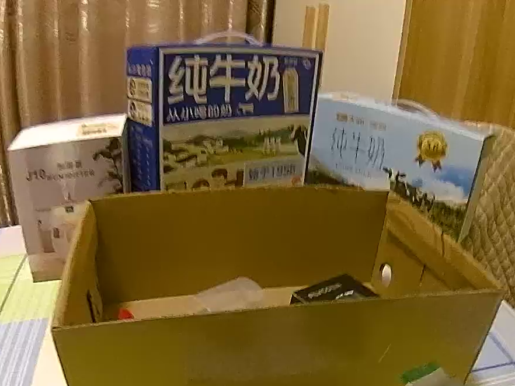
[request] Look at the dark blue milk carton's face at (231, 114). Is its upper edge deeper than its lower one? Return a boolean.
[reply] False
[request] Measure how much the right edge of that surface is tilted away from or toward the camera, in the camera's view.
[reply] Away from the camera by 31°
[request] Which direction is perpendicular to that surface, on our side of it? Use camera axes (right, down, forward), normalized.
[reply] x=0.56, y=0.31, z=-0.77
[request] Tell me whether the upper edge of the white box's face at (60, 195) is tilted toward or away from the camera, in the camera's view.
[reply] Toward the camera
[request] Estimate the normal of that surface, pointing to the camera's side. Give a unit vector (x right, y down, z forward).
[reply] x=0.18, y=0.35, z=-0.92
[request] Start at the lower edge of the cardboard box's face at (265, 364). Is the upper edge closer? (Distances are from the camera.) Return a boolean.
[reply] True
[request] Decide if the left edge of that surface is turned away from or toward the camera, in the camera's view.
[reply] Toward the camera
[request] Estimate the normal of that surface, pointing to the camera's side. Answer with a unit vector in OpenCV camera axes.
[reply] x=0.23, y=0.36, z=-0.91
